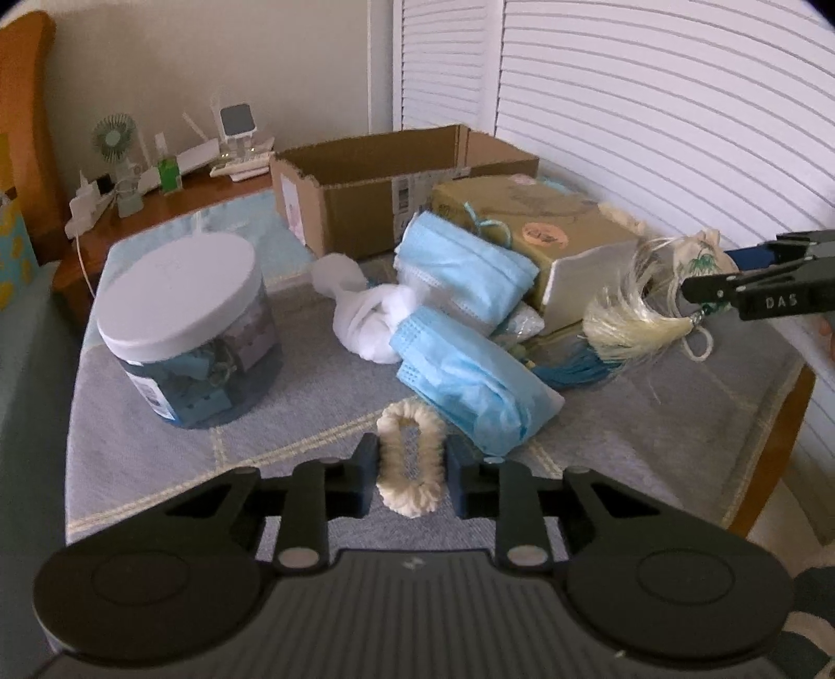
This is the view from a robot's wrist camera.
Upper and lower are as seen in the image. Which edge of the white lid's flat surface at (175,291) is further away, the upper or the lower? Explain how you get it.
Normal (right, down, forward): [0.02, -0.71, -0.70]
Result: Upper
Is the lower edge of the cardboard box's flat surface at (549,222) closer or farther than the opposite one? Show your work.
Normal (right, down, forward): [0.02, -0.71, -0.70]
Result: Closer
